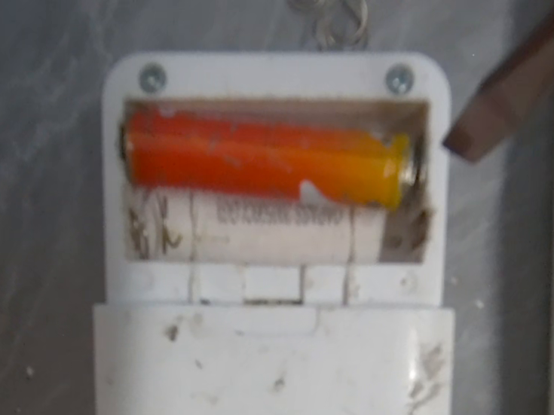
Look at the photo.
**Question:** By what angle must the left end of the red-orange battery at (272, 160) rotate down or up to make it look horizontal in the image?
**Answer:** turn it 7 deg down

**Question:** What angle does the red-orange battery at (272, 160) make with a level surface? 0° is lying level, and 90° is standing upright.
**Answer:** 6 deg

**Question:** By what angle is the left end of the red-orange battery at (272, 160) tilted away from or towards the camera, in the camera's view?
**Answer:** 5 deg away

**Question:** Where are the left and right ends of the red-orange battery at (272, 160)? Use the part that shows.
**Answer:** (121, 142) and (418, 178)

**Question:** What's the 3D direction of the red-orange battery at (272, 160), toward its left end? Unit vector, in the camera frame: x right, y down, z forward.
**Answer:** [-0.99, -0.11, 0.06]

